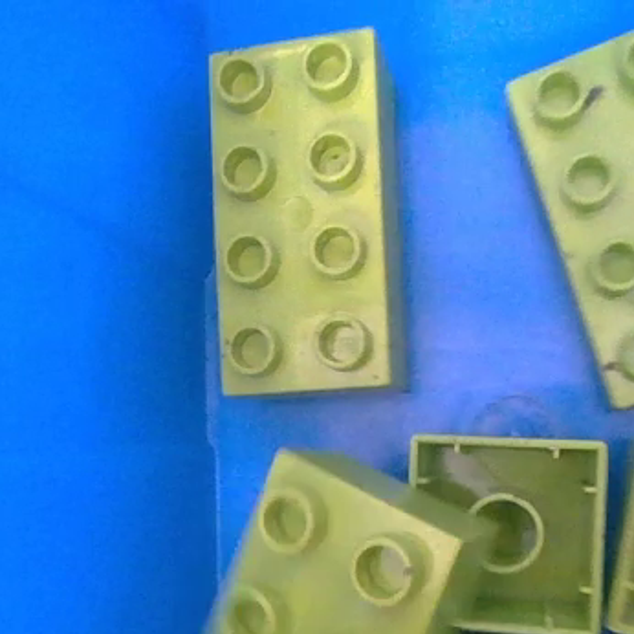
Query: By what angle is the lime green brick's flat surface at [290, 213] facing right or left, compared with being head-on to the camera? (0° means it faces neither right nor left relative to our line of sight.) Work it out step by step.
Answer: Normal (right, down, forward): x=-0.30, y=-0.14, z=-0.94
Result: left by 20°
